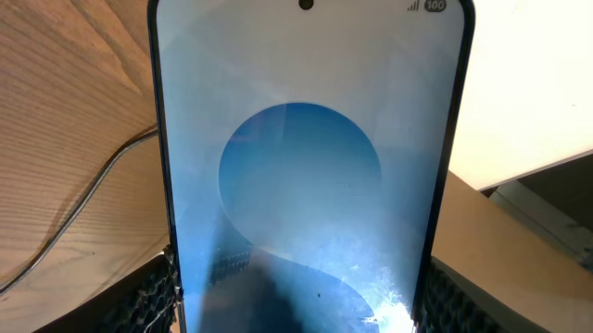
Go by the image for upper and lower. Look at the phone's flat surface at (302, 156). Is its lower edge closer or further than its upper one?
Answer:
further
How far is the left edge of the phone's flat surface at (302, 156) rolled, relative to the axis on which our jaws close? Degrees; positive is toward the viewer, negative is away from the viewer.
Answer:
-3
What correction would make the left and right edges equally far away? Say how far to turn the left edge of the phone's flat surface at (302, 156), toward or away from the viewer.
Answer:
turn it 2 deg toward the viewer
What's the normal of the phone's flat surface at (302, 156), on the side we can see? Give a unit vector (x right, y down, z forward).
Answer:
x=-0.06, y=0.29, z=-0.95
